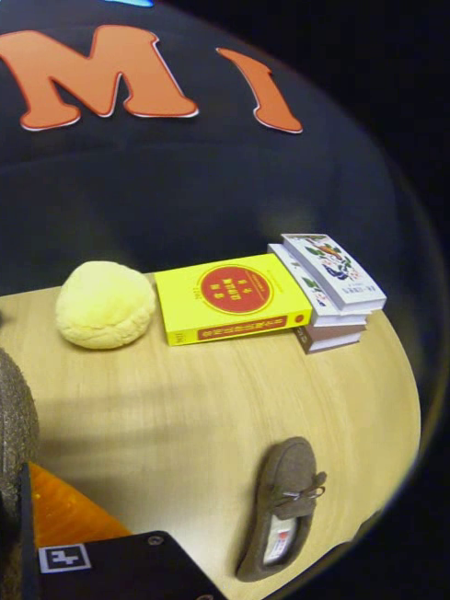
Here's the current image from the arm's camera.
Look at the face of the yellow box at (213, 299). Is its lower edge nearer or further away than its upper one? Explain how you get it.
Normal (right, down, forward): [0.00, -0.73, -0.68]
Result: nearer
